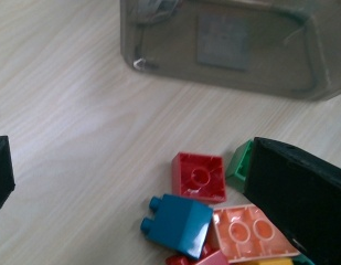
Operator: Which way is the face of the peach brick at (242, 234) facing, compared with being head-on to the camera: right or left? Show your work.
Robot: Normal (right, down, forward): x=0.28, y=-0.42, z=-0.86
Result: Right.
